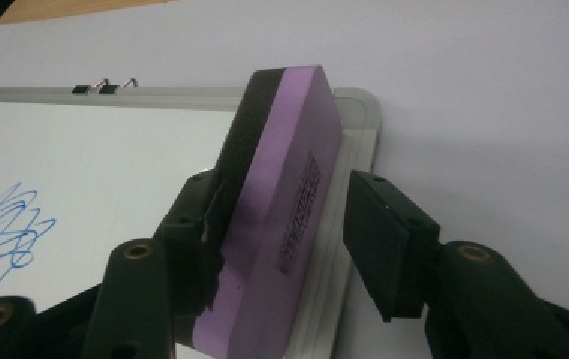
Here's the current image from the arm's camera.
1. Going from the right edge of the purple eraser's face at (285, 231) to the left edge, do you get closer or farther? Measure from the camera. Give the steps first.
Normal (right, down, forward): (0.89, 0.09, -0.44)
Result: closer
